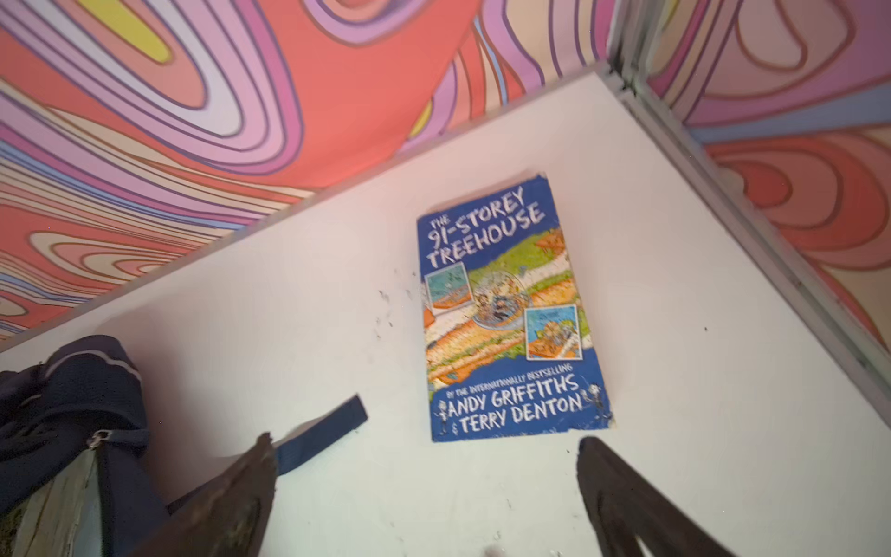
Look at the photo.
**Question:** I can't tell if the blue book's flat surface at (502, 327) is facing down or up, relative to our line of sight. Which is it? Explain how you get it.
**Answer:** Normal (right, down, forward): (-0.29, -0.41, -0.87)
Result: up

